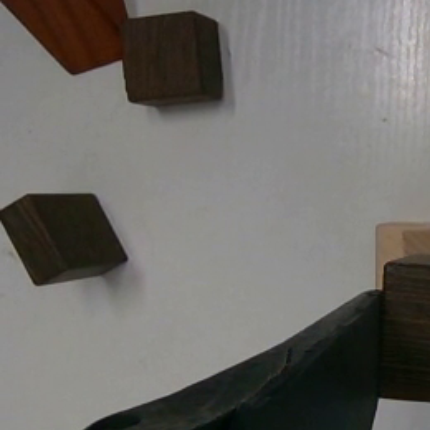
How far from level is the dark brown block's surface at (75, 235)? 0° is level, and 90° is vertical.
88 degrees.
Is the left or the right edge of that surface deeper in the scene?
Right.
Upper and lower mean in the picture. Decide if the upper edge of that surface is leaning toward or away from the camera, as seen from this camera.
Away.
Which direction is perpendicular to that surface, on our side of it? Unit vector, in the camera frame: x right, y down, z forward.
x=0.72, y=-0.44, z=-0.54
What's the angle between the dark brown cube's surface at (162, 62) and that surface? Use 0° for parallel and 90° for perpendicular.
86 degrees.
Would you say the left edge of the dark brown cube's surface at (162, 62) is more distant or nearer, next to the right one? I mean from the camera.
More distant.
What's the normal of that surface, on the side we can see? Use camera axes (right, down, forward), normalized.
x=-0.52, y=0.06, z=-0.85
